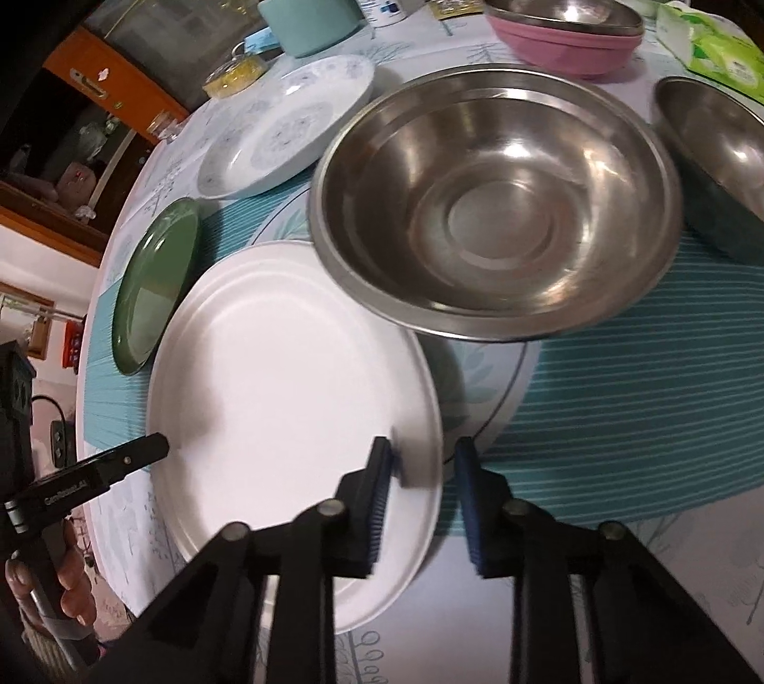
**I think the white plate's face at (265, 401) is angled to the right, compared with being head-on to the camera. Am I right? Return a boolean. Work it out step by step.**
Normal (right, down, forward): x=-0.37, y=-0.19, z=-0.91
Result: False

